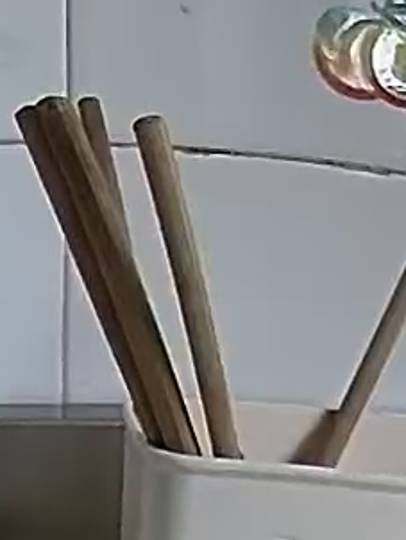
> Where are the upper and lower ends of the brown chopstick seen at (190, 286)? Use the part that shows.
(148, 116) and (227, 458)
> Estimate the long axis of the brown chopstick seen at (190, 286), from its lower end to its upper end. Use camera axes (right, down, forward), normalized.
[-0.16, -0.83, -0.53]
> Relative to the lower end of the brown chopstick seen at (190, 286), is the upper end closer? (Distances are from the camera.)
yes
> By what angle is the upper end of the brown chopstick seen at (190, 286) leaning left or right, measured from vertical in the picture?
left by 13°
